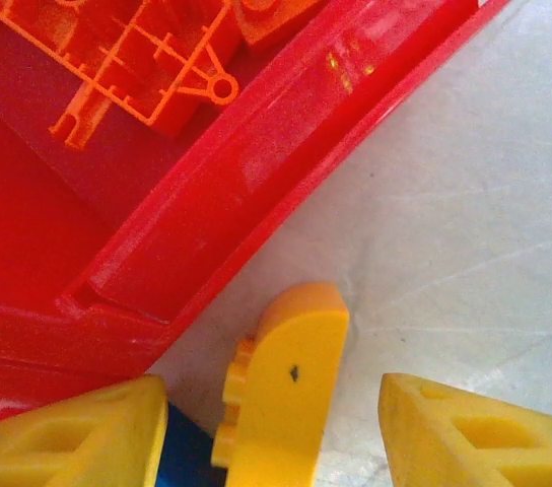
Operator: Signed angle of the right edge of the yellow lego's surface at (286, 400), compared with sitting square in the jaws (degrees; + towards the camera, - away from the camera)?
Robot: 3
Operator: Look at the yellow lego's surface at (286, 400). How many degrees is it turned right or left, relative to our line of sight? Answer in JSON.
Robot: {"direction": "left", "degrees": 1}
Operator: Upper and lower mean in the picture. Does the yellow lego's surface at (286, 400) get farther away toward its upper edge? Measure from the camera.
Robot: No
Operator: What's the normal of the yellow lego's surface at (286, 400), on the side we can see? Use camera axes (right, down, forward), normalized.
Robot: x=-0.03, y=0.10, z=-0.99
